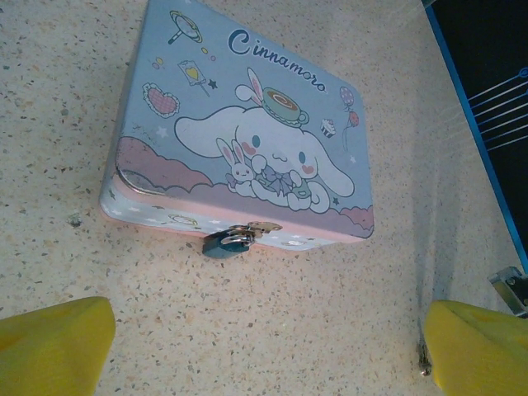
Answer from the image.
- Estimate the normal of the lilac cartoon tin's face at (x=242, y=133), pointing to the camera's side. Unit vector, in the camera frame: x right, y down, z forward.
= (0.55, -0.27, -0.79)
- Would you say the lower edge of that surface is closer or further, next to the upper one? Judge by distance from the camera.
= Closer
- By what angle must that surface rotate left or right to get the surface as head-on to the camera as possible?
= Turn it left by 33 degrees
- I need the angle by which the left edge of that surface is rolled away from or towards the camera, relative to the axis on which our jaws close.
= Towards by 34 degrees
